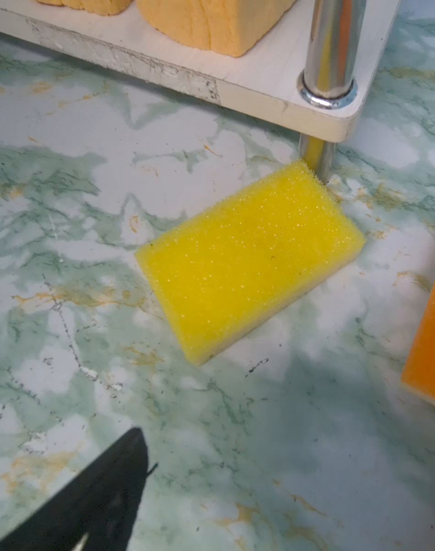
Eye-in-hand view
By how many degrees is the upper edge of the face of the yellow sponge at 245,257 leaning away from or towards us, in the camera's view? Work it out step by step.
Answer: Normal (right, down, forward): x=-0.18, y=-0.37, z=-0.91
Result: 25° away from us
